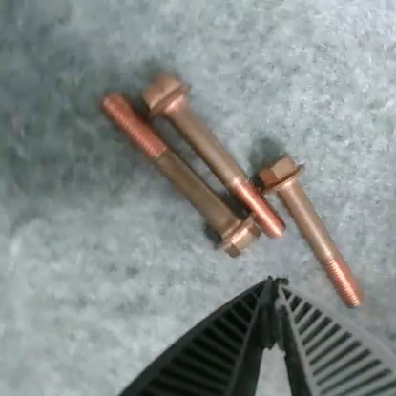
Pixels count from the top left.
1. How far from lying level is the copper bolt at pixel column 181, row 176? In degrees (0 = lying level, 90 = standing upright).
3°
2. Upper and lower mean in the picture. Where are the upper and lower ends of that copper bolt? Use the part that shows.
column 105, row 97 and column 248, row 246
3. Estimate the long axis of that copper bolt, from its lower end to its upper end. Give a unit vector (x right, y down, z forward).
[-0.68, -0.73, -0.01]
